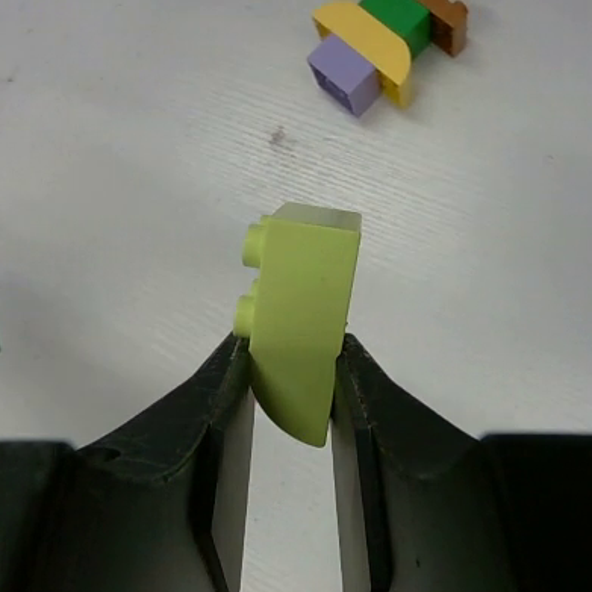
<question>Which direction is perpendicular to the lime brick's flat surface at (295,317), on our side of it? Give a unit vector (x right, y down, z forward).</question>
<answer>(-0.11, 0.30, -0.95)</answer>
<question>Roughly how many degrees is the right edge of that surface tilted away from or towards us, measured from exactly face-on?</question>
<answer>Towards us by 6°.</answer>
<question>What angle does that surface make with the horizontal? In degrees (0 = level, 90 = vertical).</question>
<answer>25°.</answer>
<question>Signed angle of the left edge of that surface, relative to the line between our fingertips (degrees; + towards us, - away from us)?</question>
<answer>-6</answer>
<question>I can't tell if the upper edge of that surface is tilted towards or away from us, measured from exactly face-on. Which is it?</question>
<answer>Towards us.</answer>
